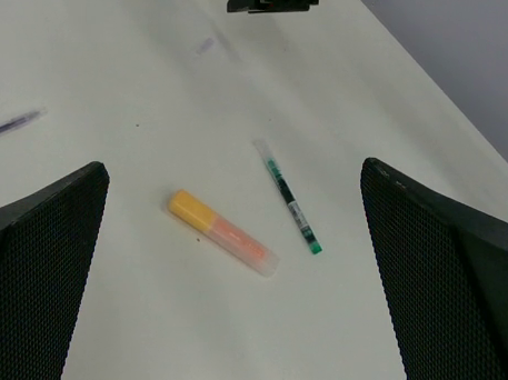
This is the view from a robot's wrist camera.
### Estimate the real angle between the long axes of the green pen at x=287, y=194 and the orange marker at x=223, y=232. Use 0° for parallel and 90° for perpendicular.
42 degrees

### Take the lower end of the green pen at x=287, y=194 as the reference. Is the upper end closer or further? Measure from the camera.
further

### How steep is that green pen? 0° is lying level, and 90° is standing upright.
2 degrees

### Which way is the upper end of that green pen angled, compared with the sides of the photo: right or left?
left

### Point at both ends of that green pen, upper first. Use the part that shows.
x=258, y=138 and x=317, y=253

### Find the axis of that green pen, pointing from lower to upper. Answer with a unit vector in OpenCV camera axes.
x=-0.40, y=-0.84, z=0.36

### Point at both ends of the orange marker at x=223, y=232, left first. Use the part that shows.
x=172, y=197 and x=276, y=268

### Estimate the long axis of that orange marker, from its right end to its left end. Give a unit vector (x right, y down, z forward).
x=-0.81, y=-0.56, z=-0.17

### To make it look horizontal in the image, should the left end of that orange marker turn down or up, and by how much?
turn it down by 35 degrees

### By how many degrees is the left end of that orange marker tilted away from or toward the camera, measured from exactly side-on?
toward the camera by 10 degrees

